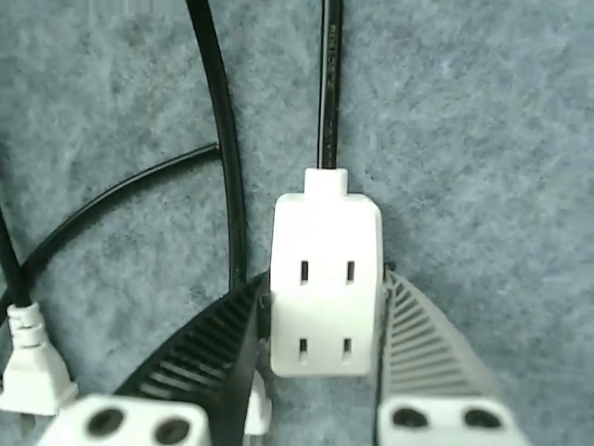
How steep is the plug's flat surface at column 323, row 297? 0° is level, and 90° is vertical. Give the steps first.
Normal (right, down, forward): [-0.04, 0.17, -0.98]
Up: [-0.10, 0.31, -0.95]
Result: 9°
